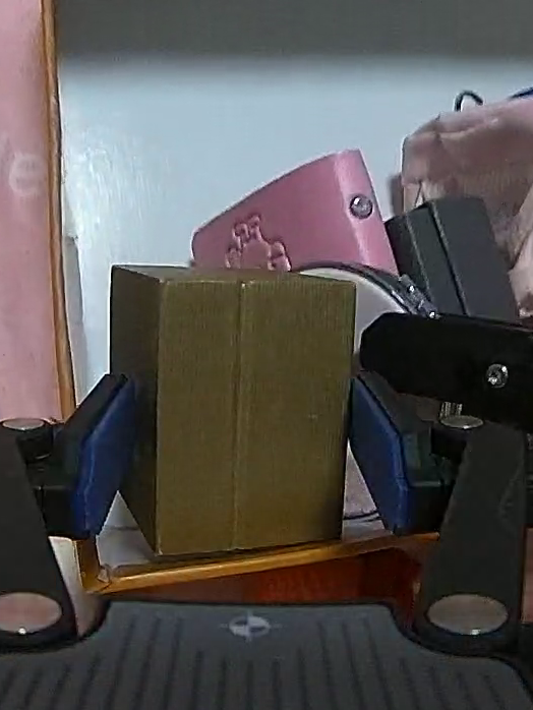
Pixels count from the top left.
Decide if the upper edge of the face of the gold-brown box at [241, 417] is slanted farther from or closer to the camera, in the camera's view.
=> Closer.
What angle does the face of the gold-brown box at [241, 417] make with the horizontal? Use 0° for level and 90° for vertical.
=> 29°.
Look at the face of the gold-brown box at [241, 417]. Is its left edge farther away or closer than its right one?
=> Closer.
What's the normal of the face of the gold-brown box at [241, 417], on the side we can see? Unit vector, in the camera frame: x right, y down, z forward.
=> (0.27, 0.20, -0.94)
